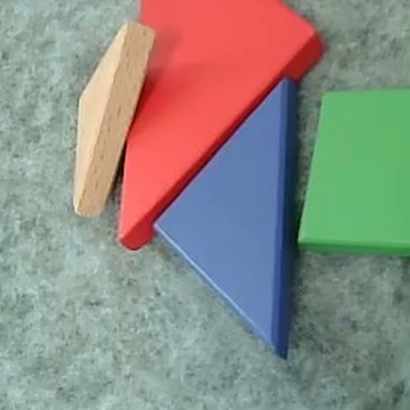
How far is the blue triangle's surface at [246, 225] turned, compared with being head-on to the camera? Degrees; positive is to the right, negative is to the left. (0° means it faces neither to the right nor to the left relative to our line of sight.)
-23
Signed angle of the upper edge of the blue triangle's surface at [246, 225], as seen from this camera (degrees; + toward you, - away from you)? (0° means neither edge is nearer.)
-22
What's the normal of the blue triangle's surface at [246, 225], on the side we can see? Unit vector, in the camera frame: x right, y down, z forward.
x=-0.42, y=-0.38, z=-0.83
